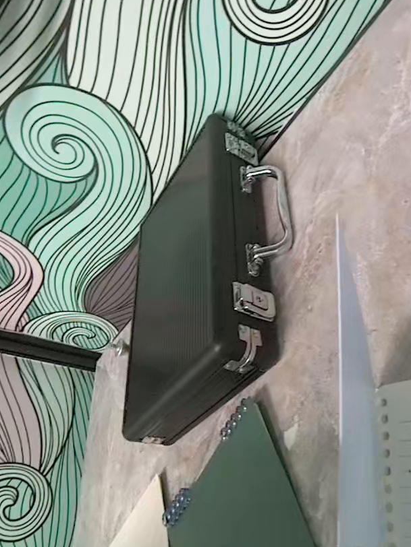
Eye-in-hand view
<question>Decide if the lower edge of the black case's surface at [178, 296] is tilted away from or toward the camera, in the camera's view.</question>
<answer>toward the camera</answer>
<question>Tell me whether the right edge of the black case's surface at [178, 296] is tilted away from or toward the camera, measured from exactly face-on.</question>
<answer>toward the camera</answer>
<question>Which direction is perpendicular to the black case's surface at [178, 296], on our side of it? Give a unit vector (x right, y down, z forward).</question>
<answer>x=-0.86, y=-0.31, z=-0.41</answer>
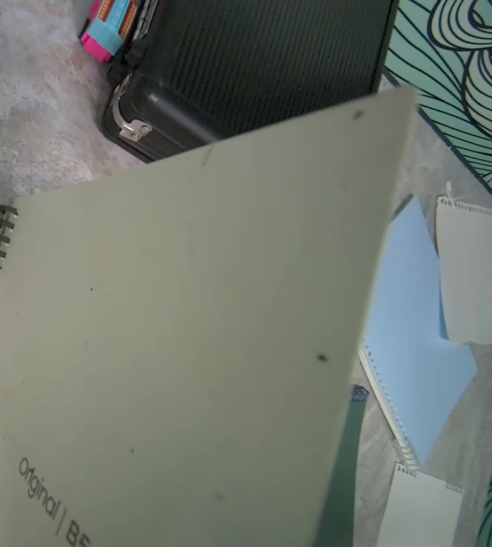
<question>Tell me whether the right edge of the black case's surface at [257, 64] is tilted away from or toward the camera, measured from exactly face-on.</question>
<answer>away from the camera</answer>
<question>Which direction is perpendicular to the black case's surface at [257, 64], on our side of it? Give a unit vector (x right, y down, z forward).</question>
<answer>x=0.78, y=0.00, z=-0.63</answer>
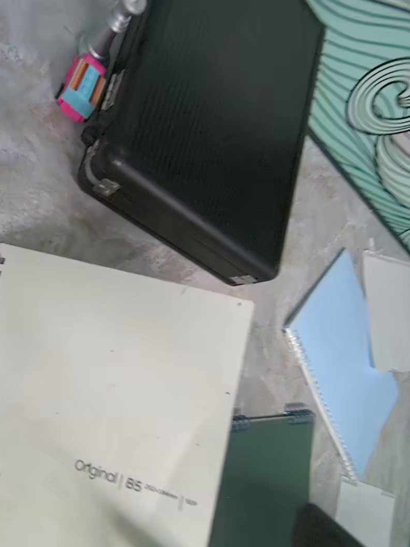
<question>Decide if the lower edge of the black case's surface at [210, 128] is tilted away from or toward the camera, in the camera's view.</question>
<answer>toward the camera</answer>
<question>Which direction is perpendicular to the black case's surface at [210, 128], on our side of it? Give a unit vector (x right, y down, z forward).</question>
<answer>x=0.69, y=-0.12, z=-0.71</answer>
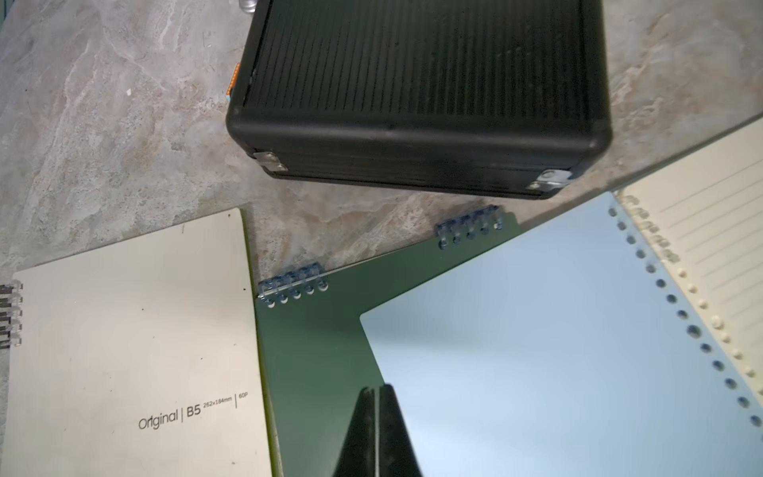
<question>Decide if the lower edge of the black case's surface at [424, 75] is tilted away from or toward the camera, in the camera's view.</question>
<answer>toward the camera</answer>
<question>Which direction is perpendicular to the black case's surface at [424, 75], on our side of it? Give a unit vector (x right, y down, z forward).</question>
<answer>x=-0.10, y=-0.24, z=-0.97</answer>
